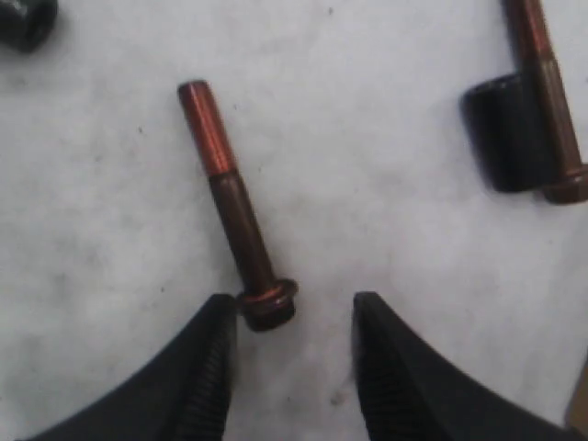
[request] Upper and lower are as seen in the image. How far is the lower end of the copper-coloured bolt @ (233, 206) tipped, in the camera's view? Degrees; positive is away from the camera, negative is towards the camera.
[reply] 6
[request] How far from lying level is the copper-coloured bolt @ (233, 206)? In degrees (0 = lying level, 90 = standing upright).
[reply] 5°
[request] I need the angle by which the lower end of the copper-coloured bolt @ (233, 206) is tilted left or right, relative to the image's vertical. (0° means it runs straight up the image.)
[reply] right by 19°
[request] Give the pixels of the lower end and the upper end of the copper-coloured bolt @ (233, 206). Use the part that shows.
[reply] (275, 327) and (190, 82)
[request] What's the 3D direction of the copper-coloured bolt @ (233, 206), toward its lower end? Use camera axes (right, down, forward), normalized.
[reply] x=0.31, y=0.94, z=0.16
